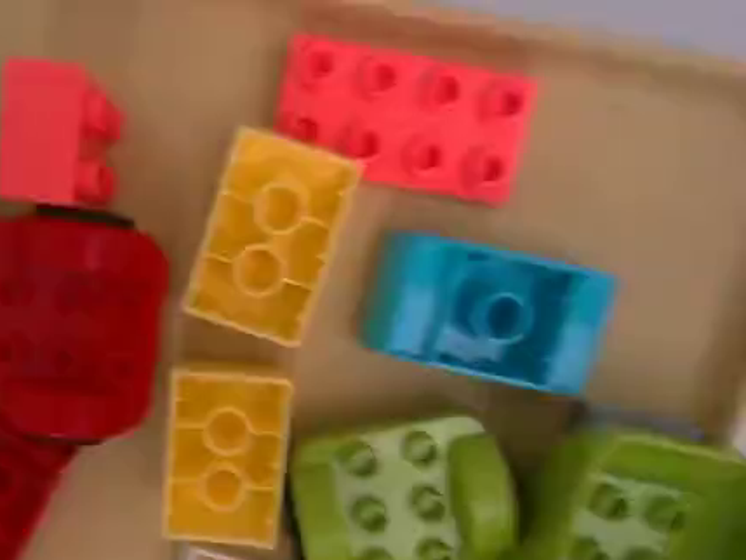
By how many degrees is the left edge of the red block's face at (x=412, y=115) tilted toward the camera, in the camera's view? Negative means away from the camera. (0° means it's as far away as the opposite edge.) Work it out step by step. Normal (right, down, forward): x=0.20, y=0.07, z=-0.98
Result: 14
